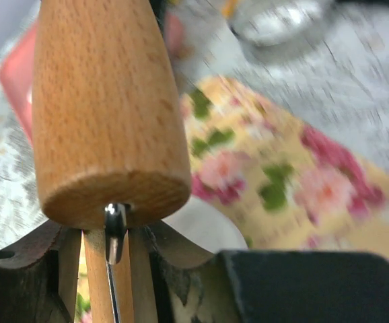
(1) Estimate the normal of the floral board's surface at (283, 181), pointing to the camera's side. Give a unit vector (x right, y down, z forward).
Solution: (-0.32, -0.40, -0.86)
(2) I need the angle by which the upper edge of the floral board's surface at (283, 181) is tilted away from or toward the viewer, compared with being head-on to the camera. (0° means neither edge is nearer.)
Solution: 20° away
